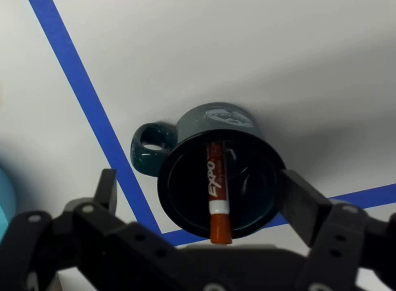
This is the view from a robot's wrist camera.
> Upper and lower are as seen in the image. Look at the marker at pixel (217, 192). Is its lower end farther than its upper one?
Nope.
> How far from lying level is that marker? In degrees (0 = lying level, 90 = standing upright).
49°.
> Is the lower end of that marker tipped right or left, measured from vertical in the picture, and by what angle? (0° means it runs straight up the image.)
4° right.
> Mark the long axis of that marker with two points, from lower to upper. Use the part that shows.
(221, 245) and (214, 142)
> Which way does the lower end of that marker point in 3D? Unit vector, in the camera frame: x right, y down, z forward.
x=0.04, y=0.91, z=-0.41
